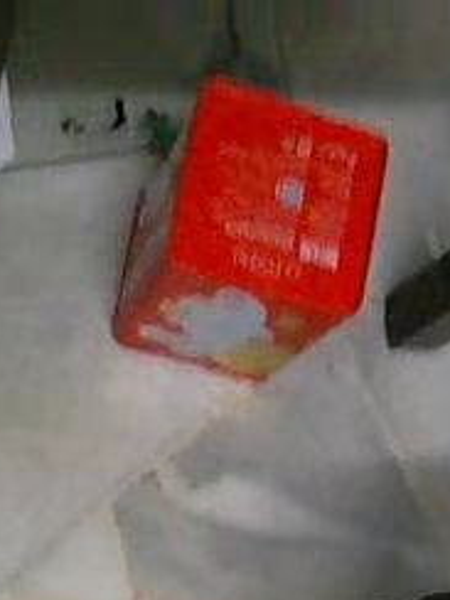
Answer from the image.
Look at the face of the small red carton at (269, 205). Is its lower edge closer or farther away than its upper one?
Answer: Closer
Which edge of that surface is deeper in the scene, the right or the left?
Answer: The right edge
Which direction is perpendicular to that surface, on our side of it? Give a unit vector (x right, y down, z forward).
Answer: x=0.32, y=-0.26, z=-0.91
